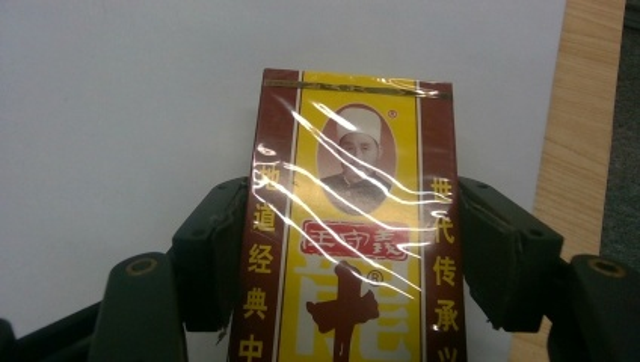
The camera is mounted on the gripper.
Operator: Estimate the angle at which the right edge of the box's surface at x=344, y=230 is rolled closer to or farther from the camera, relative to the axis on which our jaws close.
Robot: 1 deg farther from the camera.
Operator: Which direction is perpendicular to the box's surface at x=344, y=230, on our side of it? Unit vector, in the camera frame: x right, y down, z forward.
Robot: [0.02, -0.23, -0.97]
